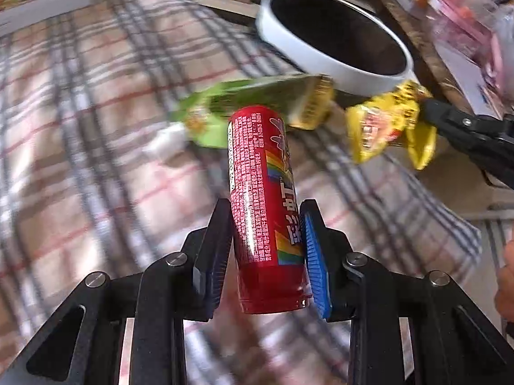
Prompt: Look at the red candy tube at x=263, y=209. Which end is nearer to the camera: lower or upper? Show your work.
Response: Ends: lower x=276, y=312; upper x=252, y=105
Axis, upper to lower (right, down, forward): x=0.10, y=0.93, z=-0.35
Result: Lower

